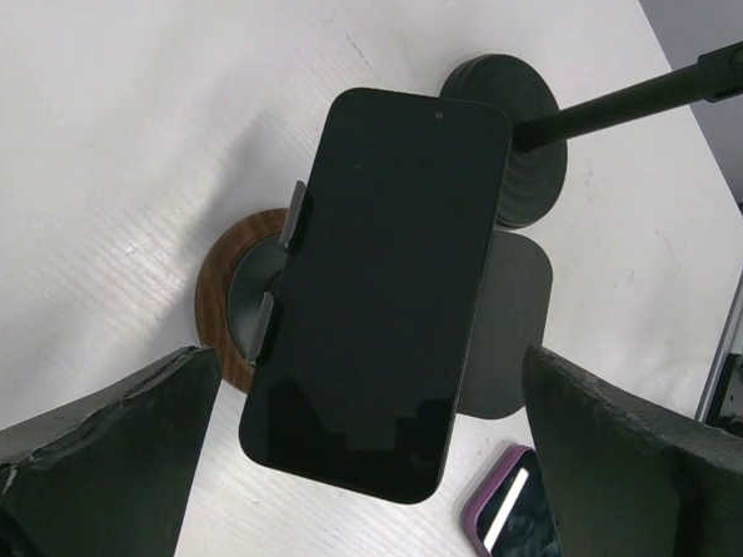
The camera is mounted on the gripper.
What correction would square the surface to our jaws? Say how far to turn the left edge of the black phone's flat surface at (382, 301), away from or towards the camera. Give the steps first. Normal (right, down, forward): [-0.12, -0.25, -0.96]
Line between the fingertips: [1.00, 0.00, -0.01]
Result: turn it 7 degrees towards the camera
